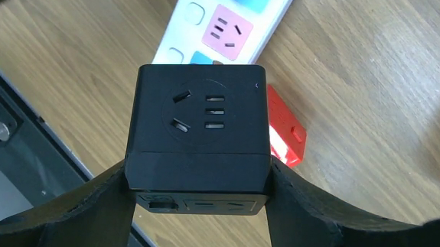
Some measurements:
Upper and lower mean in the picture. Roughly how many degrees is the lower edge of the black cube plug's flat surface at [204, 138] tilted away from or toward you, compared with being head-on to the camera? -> Toward me by 20°
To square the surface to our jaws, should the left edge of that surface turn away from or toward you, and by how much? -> Turn it toward me by 1°
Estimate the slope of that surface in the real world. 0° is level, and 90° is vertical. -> 48°
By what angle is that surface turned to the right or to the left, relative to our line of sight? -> To the left by 3°
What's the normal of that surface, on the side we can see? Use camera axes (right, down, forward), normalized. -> x=0.00, y=-0.38, z=-0.92
